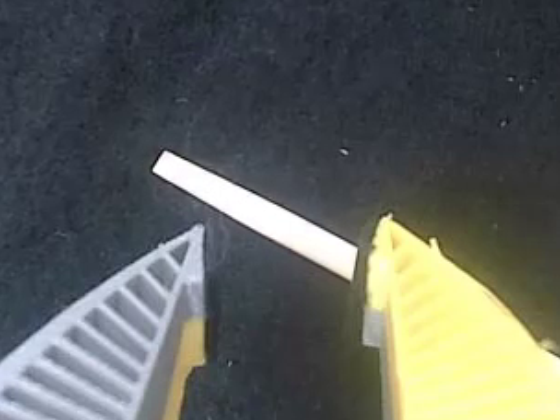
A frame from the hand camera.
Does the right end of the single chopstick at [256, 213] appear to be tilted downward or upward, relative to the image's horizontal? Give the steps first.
Ends: right [357, 266]; left [155, 161]
Result: Down
